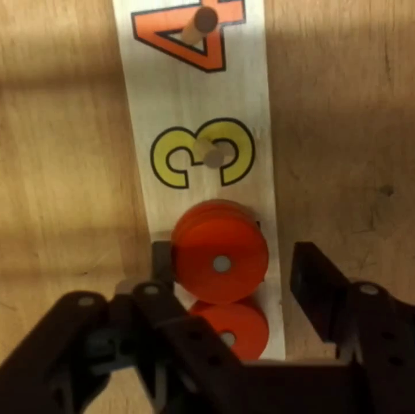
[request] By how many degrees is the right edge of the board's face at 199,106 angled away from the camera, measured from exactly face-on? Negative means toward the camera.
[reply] 4
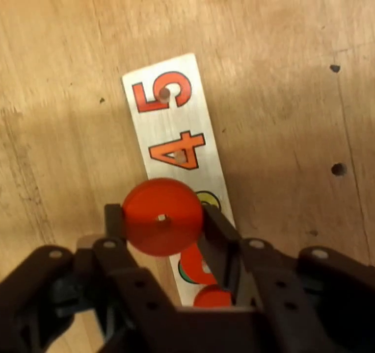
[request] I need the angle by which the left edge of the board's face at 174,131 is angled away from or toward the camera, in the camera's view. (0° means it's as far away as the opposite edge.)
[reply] away from the camera by 1 degree
